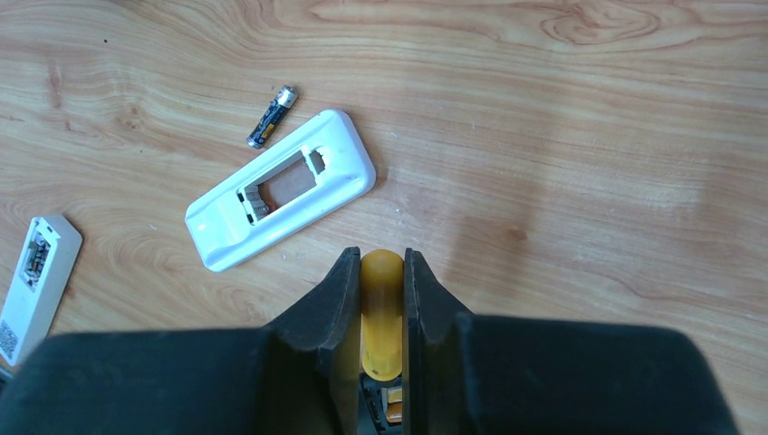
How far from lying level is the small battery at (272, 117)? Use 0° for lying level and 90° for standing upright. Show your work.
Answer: Ends: upper (292, 88); lower (252, 147)
Axis, lower to upper (right, down, forward): (0.64, -0.68, -0.36)
Up: (-0.36, 0.12, -0.93)
Result: 1°
